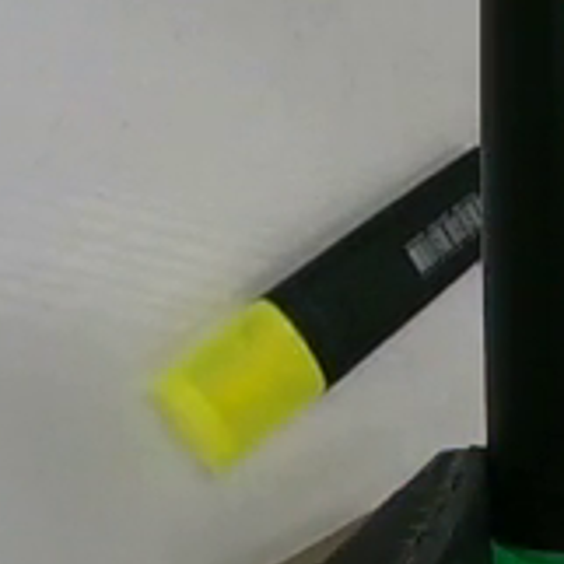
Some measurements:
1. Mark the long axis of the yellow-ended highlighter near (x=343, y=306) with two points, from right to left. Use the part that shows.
(x=501, y=182) and (x=179, y=436)
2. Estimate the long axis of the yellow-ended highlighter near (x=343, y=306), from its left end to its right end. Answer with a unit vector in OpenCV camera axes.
(0.73, -0.57, 0.37)
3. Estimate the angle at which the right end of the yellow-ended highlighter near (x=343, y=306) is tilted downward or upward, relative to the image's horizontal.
38° upward.
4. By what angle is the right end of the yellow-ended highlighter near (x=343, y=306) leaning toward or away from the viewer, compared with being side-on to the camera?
23° away from the viewer.
